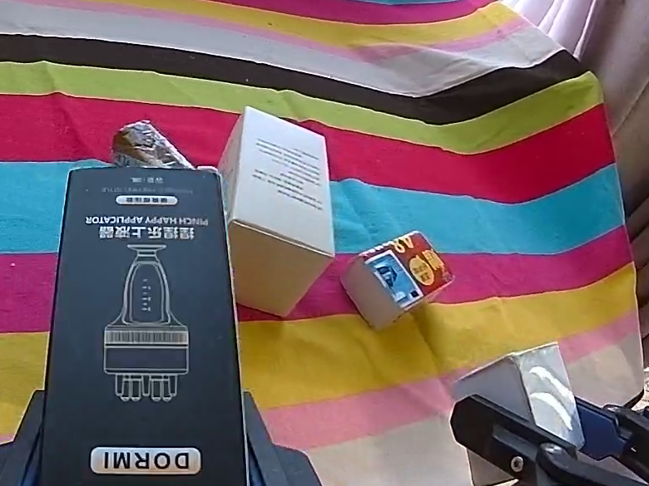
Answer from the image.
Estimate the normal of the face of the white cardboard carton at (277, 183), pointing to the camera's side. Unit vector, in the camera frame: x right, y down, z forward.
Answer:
x=0.49, y=-0.62, z=-0.61
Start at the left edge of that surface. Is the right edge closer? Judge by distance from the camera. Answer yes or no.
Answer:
No
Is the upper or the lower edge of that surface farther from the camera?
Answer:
Upper
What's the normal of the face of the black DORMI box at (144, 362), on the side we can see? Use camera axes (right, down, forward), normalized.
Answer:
x=0.31, y=-0.59, z=-0.75
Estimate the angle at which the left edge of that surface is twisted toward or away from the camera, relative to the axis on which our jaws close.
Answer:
0°
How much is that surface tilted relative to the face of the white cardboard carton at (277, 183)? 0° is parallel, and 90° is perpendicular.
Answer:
13°
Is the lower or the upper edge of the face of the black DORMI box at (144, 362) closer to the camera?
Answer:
Lower
